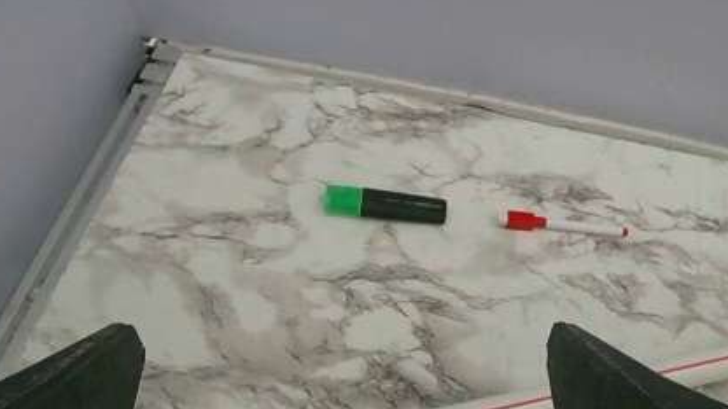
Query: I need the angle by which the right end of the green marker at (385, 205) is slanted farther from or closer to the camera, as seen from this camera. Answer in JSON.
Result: {"direction": "farther", "degrees": 2}
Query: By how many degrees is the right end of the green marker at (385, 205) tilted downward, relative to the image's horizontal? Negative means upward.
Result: 7
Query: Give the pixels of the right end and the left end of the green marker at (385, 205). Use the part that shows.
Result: (446, 212) and (324, 197)
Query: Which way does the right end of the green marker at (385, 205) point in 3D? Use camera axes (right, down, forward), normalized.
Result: [0.99, 0.12, 0.00]
